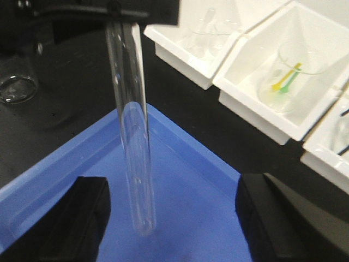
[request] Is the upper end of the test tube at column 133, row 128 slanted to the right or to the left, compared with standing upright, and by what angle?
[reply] Left by 6 degrees.
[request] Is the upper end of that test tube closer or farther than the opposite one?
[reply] Closer.
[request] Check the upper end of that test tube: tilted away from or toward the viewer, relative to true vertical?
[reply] Away.
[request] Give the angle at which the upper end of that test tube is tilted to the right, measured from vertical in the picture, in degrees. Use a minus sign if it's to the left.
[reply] -8
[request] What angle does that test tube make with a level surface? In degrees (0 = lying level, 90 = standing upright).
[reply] 76 degrees.
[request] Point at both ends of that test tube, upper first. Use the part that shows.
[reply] column 117, row 21 and column 148, row 235
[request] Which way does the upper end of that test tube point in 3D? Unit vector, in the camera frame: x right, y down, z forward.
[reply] (-0.01, -0.74, -0.68)
